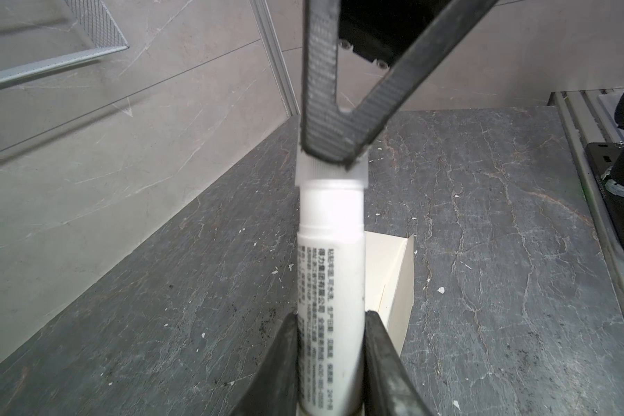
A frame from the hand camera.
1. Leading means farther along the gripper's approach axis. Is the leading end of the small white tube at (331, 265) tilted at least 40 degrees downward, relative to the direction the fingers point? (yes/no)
No
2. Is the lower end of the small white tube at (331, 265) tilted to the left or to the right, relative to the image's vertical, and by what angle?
0 degrees
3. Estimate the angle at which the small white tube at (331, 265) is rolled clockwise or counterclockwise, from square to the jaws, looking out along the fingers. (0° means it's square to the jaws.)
CW by 1 degree
